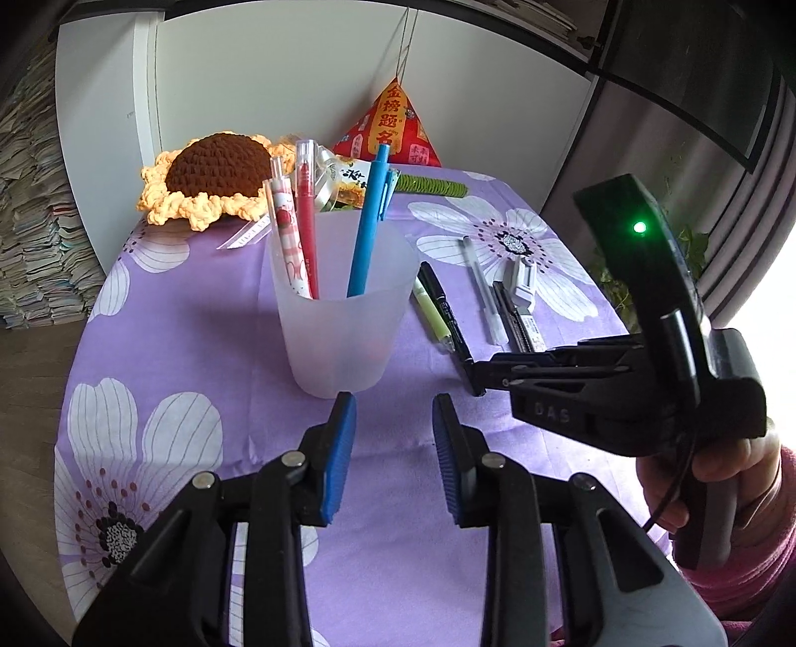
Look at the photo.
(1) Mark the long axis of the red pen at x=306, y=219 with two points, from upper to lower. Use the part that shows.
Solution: x=303, y=139 and x=314, y=298
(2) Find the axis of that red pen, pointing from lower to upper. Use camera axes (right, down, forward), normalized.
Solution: [-0.01, -0.91, -0.42]
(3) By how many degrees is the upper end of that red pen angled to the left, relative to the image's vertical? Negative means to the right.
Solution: 4
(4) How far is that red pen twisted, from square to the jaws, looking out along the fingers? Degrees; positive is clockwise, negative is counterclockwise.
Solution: -1
